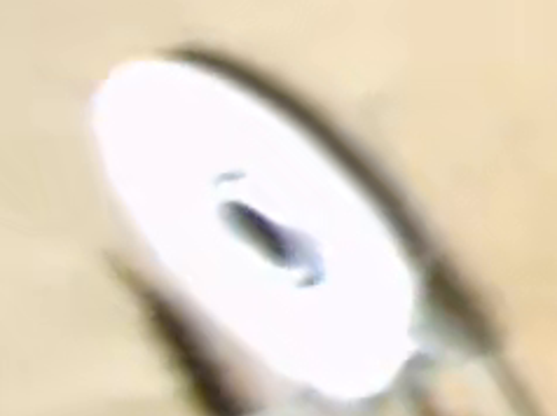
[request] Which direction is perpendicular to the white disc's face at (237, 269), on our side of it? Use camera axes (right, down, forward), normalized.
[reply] (-0.72, 0.49, -0.50)
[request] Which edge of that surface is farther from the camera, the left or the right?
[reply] left
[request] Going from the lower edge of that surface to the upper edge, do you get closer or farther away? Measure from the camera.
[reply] closer
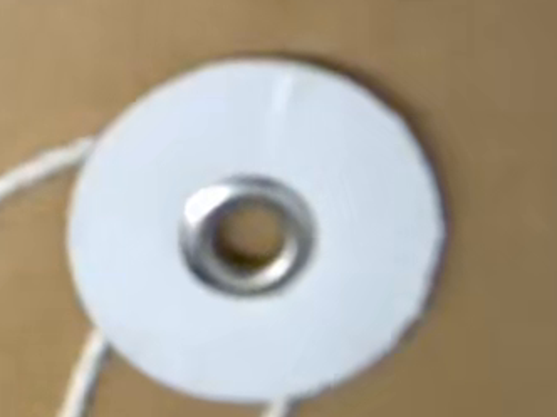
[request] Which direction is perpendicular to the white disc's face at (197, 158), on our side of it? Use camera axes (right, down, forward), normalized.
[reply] (0.05, 0.42, -0.91)
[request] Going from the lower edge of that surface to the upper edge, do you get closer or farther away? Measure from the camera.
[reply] closer
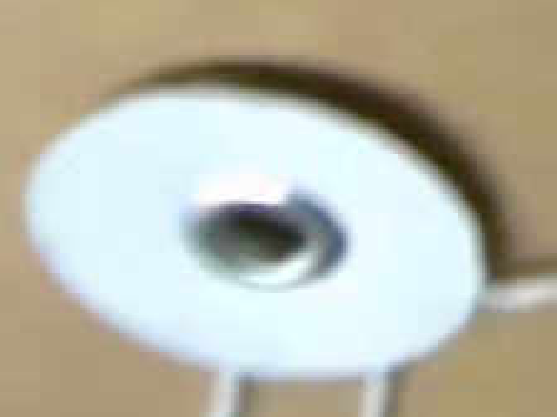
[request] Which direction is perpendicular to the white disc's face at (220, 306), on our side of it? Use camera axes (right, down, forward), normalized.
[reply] (-0.35, 0.80, -0.49)
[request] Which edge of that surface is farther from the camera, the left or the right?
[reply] left
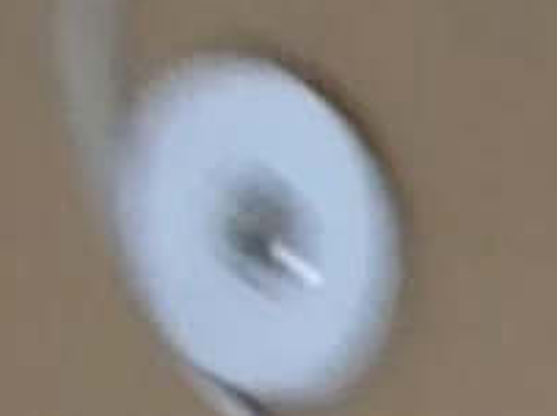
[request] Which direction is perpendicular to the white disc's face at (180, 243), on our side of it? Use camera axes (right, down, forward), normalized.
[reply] (-0.63, 0.02, -0.78)
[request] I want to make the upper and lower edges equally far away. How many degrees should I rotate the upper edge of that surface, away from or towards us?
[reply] turn it away from us by 3 degrees
